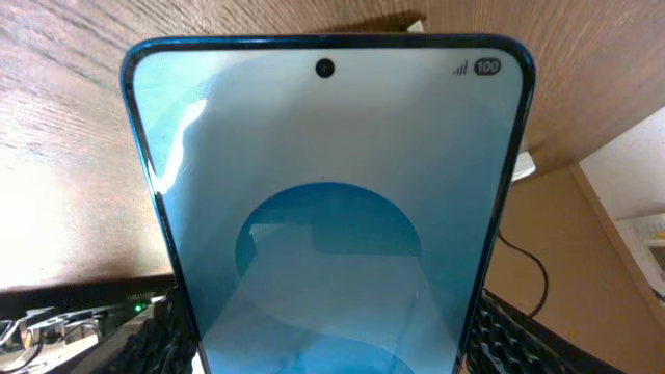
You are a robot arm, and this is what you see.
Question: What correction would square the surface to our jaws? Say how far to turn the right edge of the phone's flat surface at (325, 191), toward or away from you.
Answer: turn it 1° away from me

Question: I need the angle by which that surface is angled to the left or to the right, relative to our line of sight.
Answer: 2° to the left

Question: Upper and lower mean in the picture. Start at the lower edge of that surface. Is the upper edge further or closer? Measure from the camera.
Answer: closer

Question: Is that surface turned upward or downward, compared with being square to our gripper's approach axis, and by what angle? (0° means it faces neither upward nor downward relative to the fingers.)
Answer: 0°

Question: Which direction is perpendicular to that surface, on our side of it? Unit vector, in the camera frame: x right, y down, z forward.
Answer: x=-0.02, y=0.44, z=-0.90

